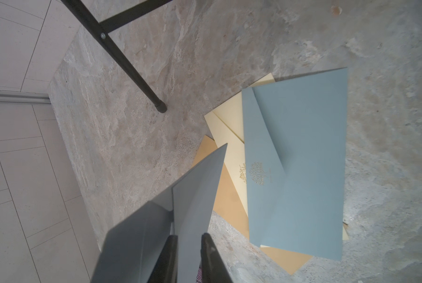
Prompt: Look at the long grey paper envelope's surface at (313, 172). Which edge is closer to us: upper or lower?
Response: the upper edge

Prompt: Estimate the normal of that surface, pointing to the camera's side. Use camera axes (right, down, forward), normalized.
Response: (-0.40, 0.16, -0.90)

